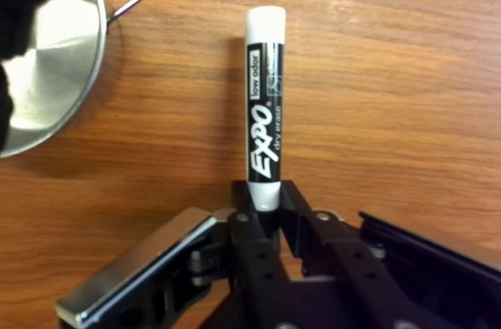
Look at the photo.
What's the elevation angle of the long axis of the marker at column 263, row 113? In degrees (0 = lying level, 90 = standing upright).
1 deg

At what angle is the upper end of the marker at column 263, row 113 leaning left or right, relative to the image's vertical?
1 deg right

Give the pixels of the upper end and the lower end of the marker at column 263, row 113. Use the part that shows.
column 265, row 6 and column 262, row 211

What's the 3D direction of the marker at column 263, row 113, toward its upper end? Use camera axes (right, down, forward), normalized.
[0.00, -0.98, -0.21]

